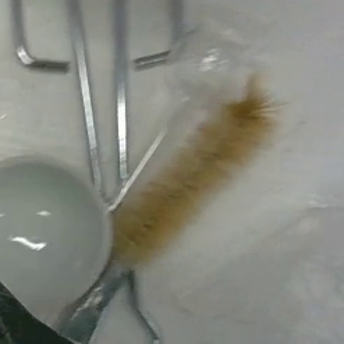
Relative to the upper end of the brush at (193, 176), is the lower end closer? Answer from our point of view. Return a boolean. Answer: True
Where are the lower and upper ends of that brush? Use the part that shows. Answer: (116, 255) and (278, 89)
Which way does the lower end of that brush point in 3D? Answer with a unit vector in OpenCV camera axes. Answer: x=-0.64, y=0.69, z=-0.34
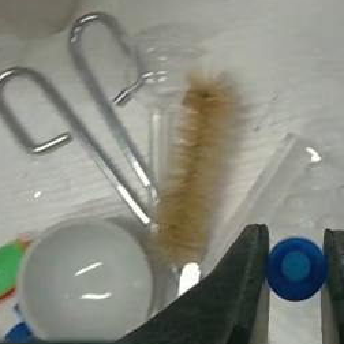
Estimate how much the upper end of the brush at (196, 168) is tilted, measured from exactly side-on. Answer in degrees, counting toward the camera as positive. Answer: 4
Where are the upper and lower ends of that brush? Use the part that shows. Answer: (216, 72) and (175, 265)
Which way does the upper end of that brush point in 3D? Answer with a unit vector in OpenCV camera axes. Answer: x=0.20, y=-0.98, z=-0.08
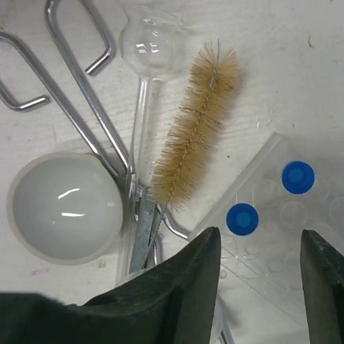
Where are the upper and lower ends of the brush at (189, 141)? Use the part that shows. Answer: (226, 45) and (154, 235)
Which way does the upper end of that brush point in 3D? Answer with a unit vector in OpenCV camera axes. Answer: x=0.35, y=-0.94, z=-0.03
